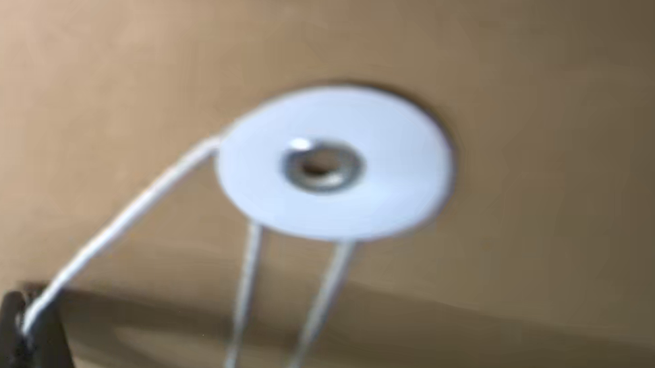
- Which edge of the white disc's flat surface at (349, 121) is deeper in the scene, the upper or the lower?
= the lower edge
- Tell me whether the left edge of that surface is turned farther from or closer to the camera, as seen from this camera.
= closer to the camera
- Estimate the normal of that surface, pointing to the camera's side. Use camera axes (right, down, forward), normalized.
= (0.14, 0.66, -0.74)
